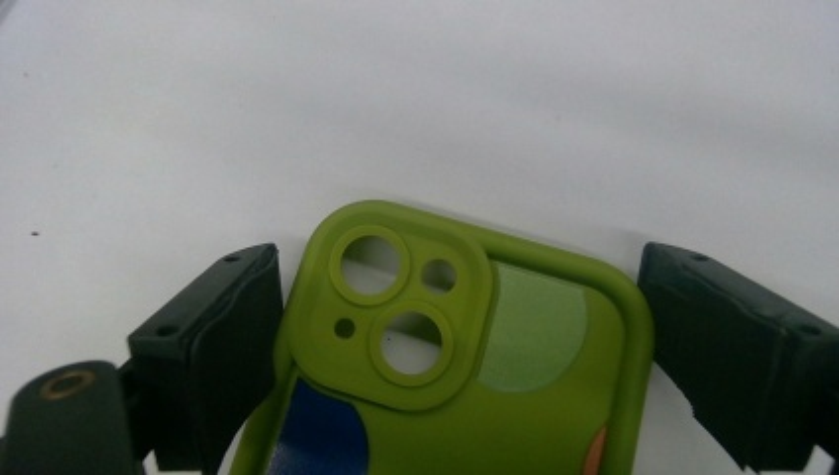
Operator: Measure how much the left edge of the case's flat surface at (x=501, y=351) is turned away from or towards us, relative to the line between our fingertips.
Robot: away from us by 2 deg
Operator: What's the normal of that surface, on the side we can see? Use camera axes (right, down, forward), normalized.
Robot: (-0.02, -0.15, -0.99)
